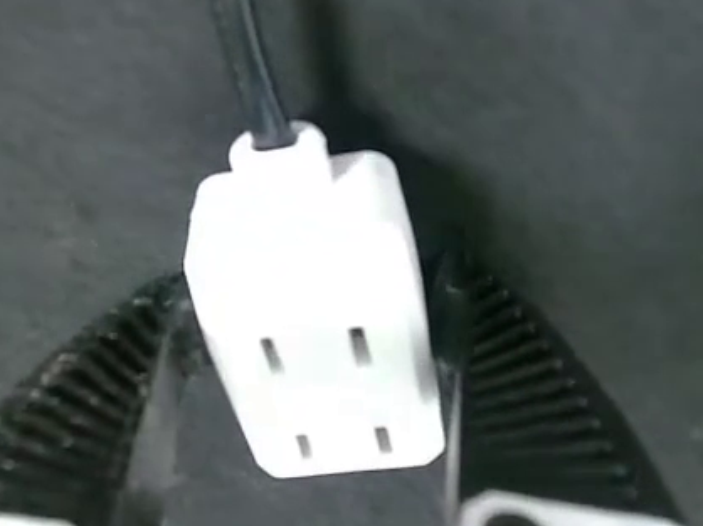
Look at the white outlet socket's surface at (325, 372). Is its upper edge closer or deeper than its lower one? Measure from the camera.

closer

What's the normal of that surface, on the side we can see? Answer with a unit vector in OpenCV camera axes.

[0.07, 0.65, -0.75]

